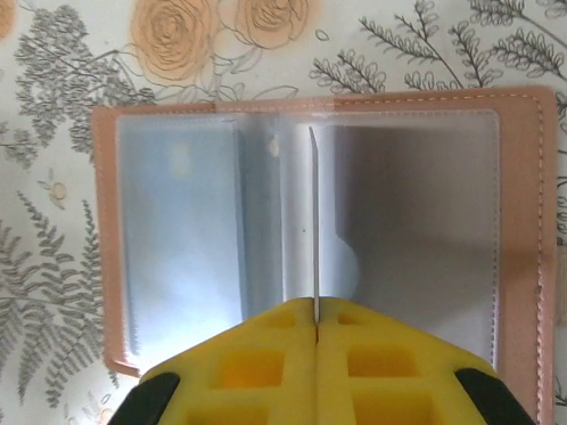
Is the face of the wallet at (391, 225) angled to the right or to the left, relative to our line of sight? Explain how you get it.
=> Normal (right, down, forward): [-0.43, 0.18, -0.88]
Result: left
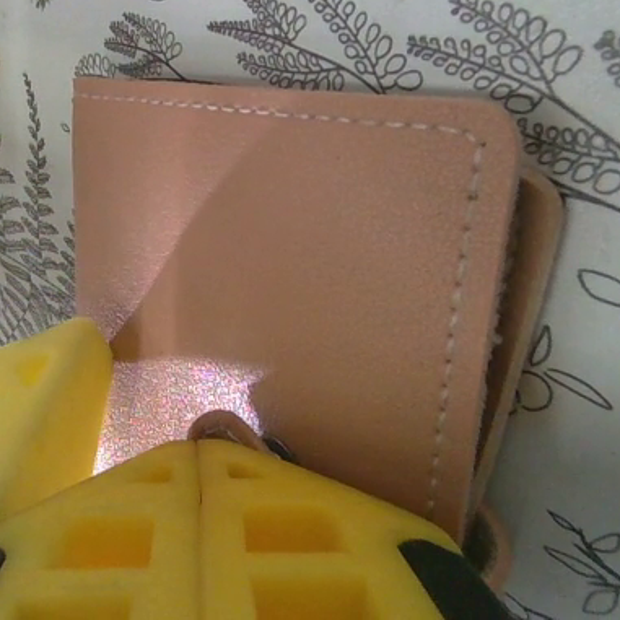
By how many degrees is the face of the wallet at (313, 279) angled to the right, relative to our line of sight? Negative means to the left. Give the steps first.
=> Normal (right, down, forward): [-0.56, 0.26, -0.79]
Result: -35
